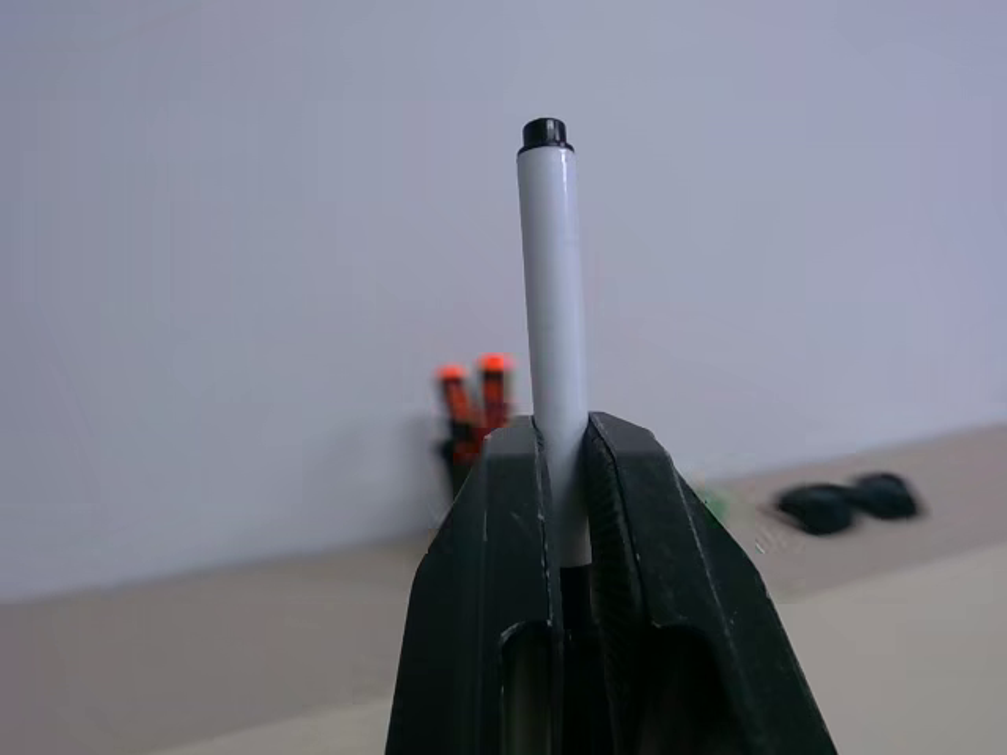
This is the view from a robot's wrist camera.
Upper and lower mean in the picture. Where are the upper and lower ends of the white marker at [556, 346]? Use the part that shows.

[542, 118] and [568, 567]

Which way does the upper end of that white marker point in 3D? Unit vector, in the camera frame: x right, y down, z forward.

(-0.05, -1.00, 0.08)

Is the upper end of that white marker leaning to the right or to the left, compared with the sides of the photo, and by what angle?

3° left

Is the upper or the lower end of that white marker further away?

upper

